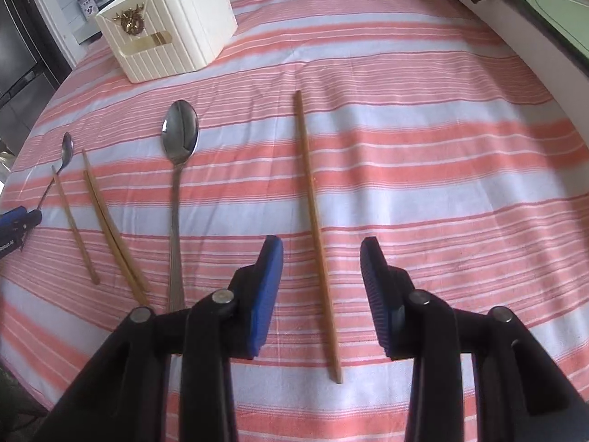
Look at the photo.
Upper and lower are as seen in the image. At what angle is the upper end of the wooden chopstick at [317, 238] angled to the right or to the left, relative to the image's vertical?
8 degrees to the left
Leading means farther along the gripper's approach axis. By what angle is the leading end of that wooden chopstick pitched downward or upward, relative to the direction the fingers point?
37 degrees upward
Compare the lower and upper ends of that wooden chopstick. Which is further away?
the upper end
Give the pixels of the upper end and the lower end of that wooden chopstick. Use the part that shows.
[297, 90] and [339, 383]
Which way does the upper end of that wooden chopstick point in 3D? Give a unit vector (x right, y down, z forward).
x=-0.08, y=-0.88, z=0.46
